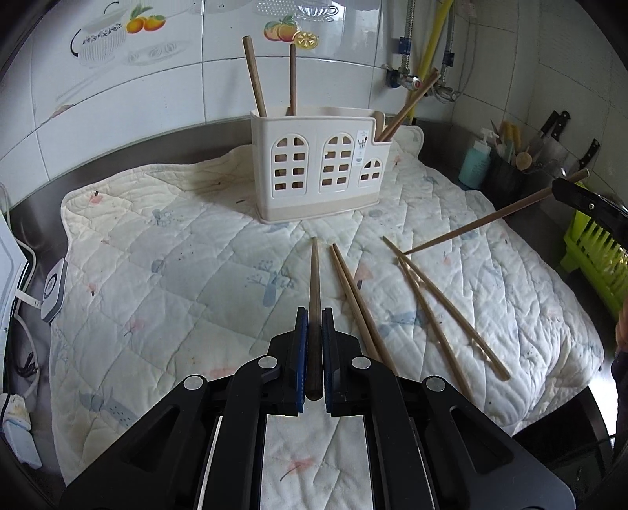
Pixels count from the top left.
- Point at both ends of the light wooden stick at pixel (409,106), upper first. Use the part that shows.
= (438,71) and (379,143)
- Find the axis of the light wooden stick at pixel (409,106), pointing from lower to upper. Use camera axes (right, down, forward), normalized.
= [0.32, -0.34, -0.88]
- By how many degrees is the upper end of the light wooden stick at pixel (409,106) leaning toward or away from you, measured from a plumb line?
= 17 deg toward.
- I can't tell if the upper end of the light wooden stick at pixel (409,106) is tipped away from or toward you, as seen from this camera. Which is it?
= Toward.
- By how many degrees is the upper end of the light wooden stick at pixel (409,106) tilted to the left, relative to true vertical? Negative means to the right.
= -24
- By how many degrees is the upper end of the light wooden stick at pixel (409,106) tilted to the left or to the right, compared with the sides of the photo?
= 39 deg right.
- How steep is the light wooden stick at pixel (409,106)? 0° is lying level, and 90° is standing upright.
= 62 deg.
